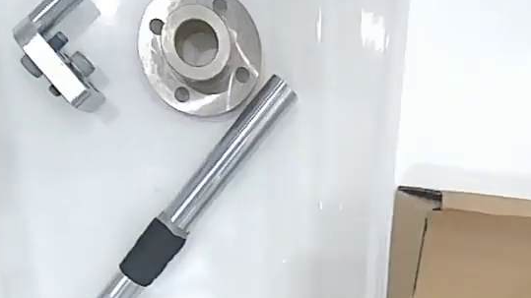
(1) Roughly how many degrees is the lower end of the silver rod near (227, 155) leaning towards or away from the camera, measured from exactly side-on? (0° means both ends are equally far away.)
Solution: Away from the camera by 4 degrees.
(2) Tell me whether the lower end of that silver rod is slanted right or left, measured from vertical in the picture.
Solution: Left.
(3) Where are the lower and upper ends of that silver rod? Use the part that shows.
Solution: (170, 227) and (285, 83)
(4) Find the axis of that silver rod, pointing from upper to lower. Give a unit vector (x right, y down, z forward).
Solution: (-0.64, 0.77, 0.01)
